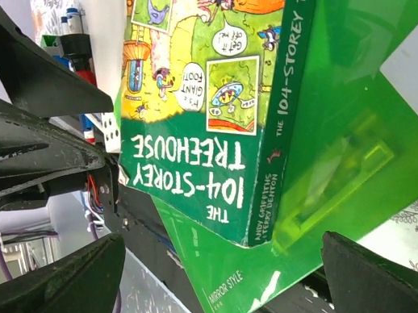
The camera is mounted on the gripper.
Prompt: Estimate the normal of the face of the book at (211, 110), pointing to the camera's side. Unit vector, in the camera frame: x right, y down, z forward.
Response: [-0.74, 0.08, -0.67]

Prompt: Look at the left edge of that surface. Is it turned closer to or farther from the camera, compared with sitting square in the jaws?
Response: farther

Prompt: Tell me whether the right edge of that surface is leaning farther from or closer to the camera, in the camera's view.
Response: closer

